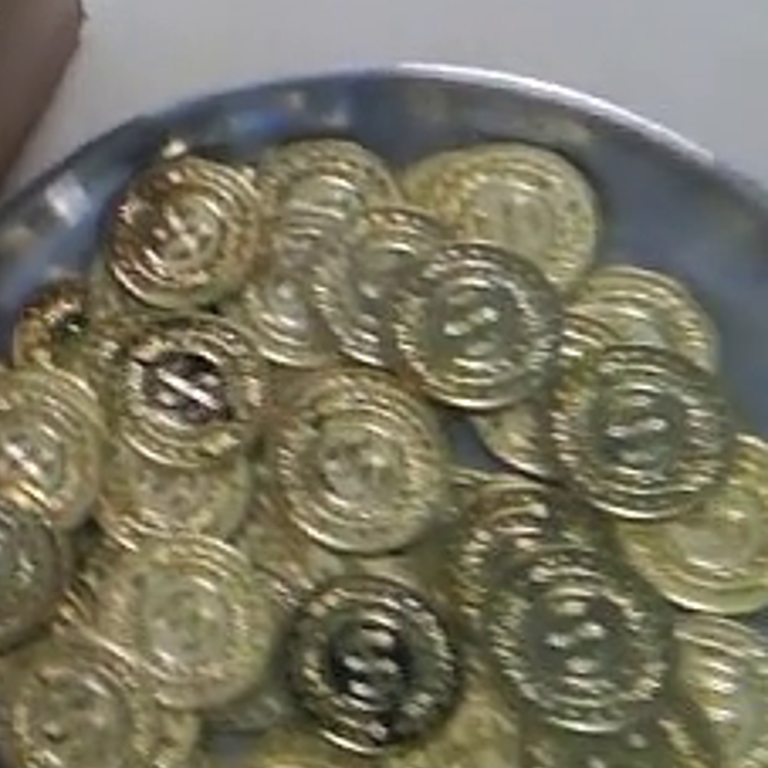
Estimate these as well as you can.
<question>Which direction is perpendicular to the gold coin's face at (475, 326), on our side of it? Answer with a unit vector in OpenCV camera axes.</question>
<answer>x=0.08, y=-0.12, z=-0.99</answer>
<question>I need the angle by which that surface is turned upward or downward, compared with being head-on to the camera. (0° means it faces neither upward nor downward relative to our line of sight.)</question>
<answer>9° upward</answer>
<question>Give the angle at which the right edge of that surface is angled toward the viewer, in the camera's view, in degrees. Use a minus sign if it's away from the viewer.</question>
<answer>-7</answer>
